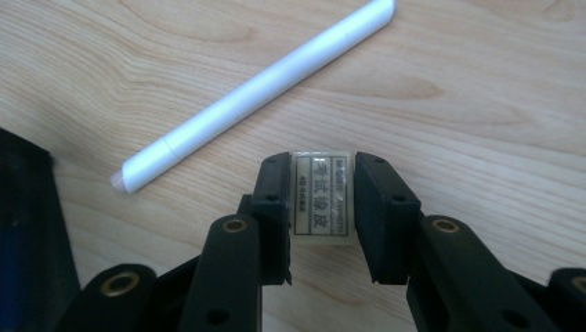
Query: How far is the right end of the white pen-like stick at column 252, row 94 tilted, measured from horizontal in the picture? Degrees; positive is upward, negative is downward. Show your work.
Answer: Ends: right column 393, row 2; left column 113, row 186
Result: 33
